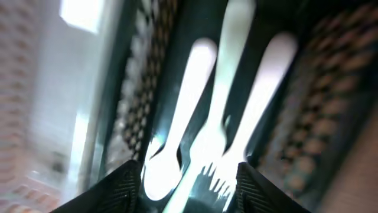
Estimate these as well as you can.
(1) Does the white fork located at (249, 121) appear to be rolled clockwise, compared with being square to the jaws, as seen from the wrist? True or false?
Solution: True.
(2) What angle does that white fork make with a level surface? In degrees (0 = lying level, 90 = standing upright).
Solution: 2°.
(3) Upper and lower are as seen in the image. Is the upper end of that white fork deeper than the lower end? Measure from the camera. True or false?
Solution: False.
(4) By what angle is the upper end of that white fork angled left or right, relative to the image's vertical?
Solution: 24° right.
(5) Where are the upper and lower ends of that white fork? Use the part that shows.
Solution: (288, 33) and (212, 204)
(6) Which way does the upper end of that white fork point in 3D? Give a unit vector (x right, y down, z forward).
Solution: x=0.34, y=-0.92, z=-0.22
